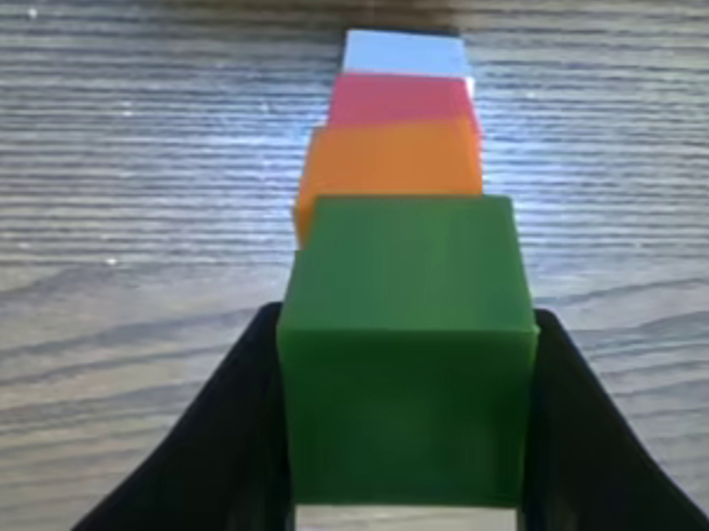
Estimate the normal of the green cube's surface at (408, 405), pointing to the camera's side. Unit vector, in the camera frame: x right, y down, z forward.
(-0.07, 0.43, -0.90)
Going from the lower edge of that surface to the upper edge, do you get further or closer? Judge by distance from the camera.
Closer.
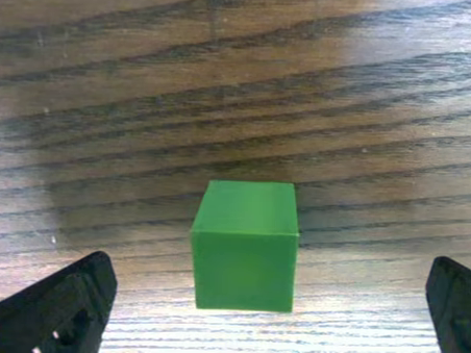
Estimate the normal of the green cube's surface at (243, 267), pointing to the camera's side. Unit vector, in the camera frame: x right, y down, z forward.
(-0.11, 0.40, -0.91)
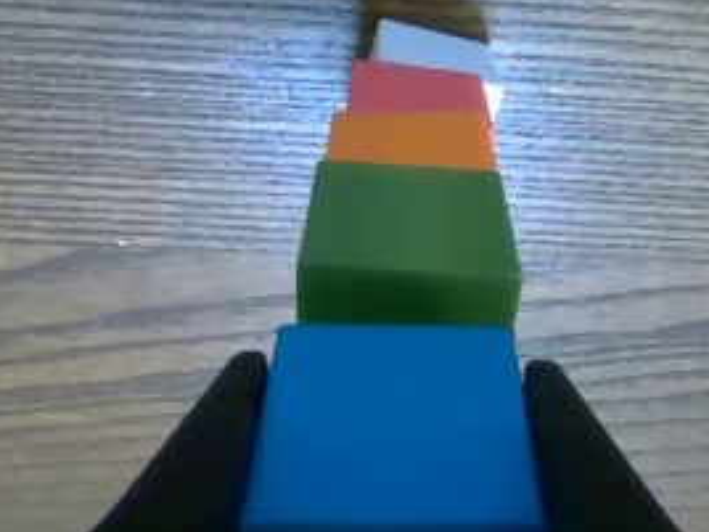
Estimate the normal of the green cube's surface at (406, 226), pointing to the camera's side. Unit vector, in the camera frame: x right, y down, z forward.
(0.02, -0.77, -0.64)
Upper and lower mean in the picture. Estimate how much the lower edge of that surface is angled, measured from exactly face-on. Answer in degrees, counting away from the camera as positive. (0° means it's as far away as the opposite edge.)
-53
